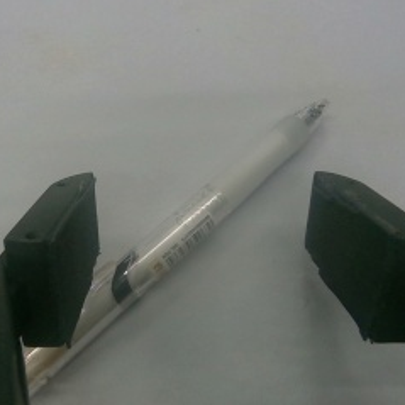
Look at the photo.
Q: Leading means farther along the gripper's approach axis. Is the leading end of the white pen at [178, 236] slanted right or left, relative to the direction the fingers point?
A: Right.
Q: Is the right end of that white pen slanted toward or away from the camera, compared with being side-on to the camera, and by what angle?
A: Away from the camera by 17°.
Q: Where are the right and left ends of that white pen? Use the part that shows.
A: [324, 99] and [22, 381]
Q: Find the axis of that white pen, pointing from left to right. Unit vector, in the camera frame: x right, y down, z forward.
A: (0.69, -0.64, 0.33)
